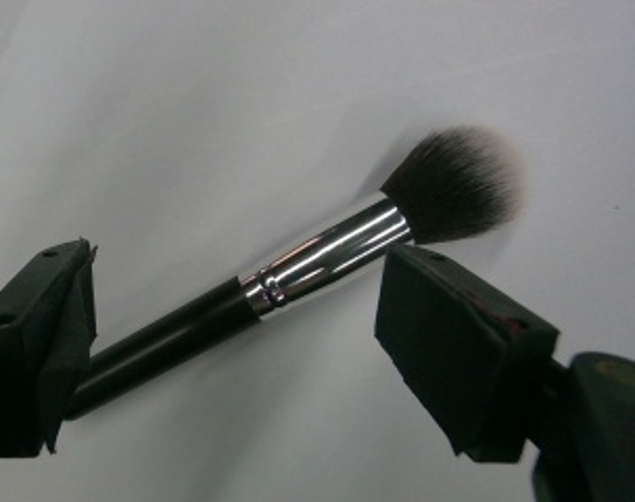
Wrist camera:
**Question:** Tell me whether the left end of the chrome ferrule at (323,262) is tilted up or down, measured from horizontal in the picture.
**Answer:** down

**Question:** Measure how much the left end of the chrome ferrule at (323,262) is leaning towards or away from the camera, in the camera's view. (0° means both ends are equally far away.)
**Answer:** 5 degrees towards

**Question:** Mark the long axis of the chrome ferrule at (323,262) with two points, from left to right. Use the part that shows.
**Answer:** (249,304) and (402,216)

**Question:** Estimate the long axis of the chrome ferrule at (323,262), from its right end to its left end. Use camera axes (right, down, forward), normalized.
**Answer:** (-0.85, 0.51, -0.09)

